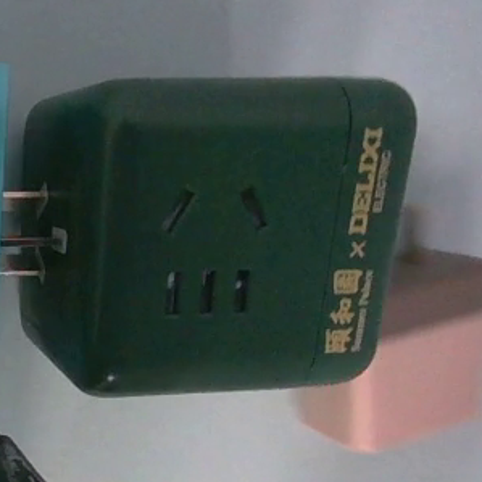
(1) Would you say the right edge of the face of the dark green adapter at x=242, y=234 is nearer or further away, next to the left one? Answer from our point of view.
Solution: further away
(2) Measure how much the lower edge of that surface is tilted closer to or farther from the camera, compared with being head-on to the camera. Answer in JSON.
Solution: {"direction": "farther", "degrees": 6}
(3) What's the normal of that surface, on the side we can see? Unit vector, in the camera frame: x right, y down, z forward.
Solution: (0.52, 0.10, -0.85)
